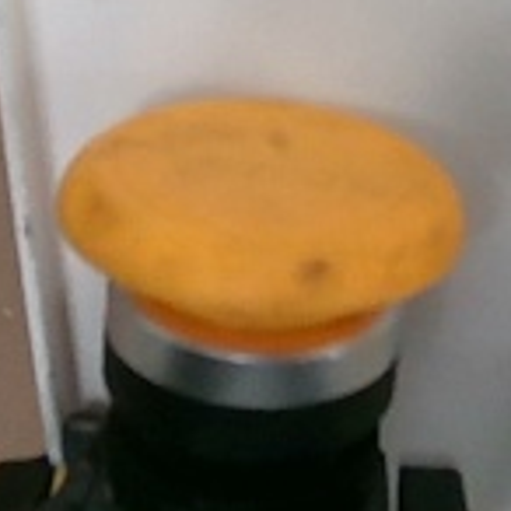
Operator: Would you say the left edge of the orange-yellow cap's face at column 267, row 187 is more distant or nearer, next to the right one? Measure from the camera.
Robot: Nearer.
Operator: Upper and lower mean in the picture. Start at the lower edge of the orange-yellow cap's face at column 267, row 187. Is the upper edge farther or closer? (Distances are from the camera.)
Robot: Farther.
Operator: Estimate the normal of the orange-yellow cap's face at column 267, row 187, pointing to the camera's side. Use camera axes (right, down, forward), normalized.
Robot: [0.10, -0.77, -0.62]
